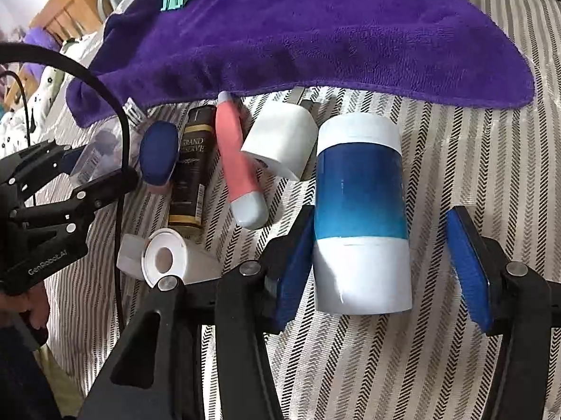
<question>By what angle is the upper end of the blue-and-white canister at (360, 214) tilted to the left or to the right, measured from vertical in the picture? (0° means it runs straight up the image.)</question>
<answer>1 deg to the left.</answer>
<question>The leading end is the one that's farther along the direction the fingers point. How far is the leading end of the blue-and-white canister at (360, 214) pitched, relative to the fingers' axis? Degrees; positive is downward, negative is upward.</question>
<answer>-50</answer>
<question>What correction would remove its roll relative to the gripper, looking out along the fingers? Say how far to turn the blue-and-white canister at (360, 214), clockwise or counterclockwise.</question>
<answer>Turn it 3 deg clockwise.</answer>
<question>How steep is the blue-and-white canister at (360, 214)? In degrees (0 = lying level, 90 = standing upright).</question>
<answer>3 deg.</answer>
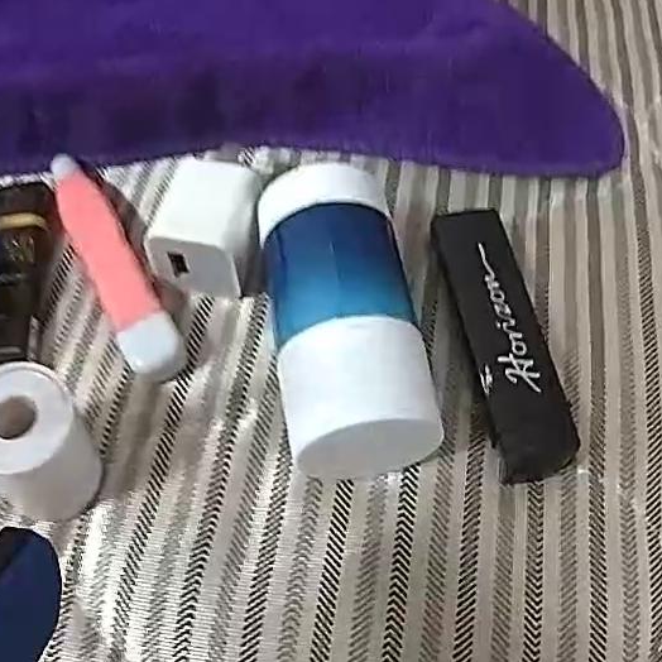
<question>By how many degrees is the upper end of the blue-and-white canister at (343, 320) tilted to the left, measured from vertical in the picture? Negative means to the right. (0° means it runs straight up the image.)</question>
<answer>12</answer>
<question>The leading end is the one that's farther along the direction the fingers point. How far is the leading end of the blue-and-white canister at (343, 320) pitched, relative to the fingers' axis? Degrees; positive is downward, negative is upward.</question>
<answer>-45</answer>
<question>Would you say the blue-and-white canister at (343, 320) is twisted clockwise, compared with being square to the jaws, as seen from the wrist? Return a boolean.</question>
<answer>False</answer>
